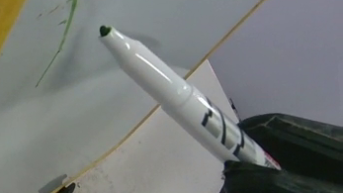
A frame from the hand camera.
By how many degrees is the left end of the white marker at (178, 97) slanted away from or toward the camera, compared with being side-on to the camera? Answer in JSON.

{"direction": "toward", "degrees": 27}

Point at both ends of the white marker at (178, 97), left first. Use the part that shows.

(101, 27) and (266, 177)

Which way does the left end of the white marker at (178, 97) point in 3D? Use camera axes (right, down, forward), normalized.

[-0.63, -0.65, -0.43]

